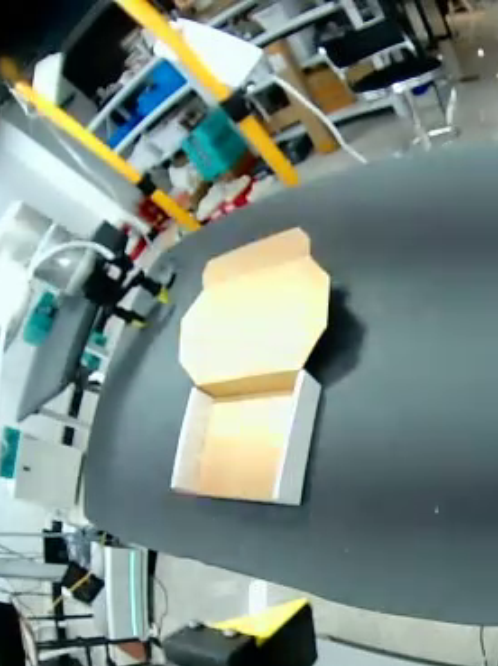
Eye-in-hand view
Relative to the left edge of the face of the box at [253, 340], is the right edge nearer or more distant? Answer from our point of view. Nearer
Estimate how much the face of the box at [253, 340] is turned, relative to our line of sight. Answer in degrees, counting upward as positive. 13
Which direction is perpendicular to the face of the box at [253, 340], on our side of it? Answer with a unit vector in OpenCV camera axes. [-0.68, -0.18, -0.71]
